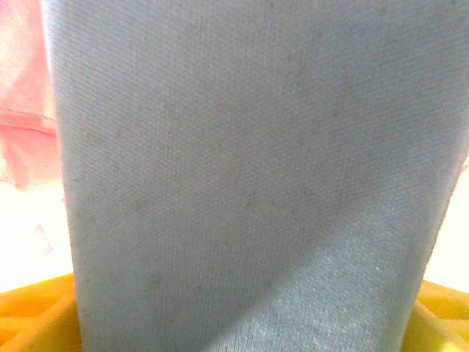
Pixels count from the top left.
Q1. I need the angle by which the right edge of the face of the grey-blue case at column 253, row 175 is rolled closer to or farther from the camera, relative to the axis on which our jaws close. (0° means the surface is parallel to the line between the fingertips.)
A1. closer to the camera by 4°

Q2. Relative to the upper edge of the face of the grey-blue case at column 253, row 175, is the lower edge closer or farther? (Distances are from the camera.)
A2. farther

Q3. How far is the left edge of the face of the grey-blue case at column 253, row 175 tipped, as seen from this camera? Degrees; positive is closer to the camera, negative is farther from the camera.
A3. 0

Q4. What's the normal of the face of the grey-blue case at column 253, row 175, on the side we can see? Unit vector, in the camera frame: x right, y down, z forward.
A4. x=-0.07, y=0.23, z=-0.97

